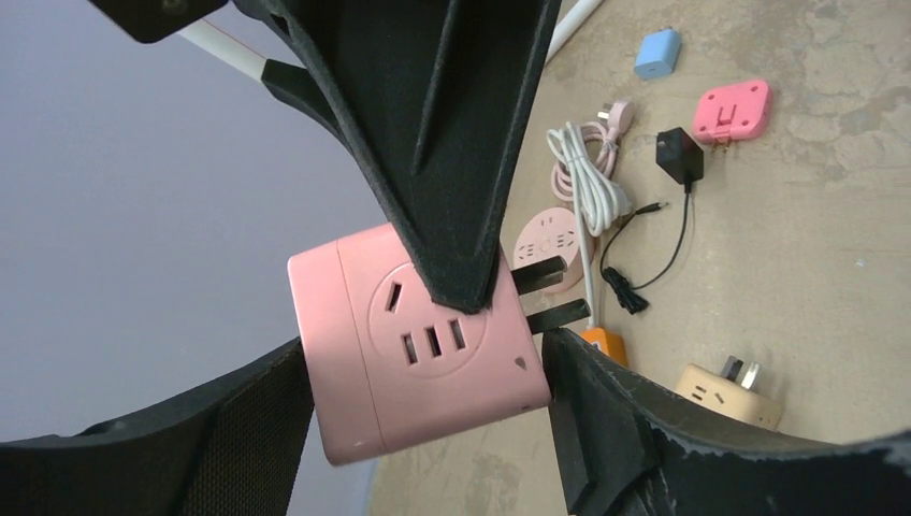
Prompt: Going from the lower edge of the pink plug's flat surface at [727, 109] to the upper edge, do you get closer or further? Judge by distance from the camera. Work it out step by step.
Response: Normal (right, down, forward): (-0.73, -0.32, -0.60)
Result: Further.

